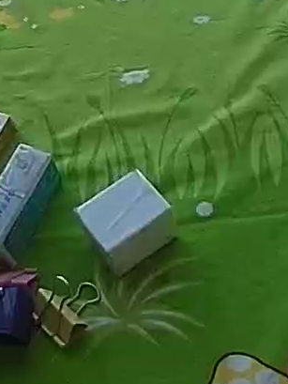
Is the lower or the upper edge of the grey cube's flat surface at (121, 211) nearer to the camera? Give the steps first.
Normal (right, down, forward): (-0.15, -0.49, -0.86)
Result: lower
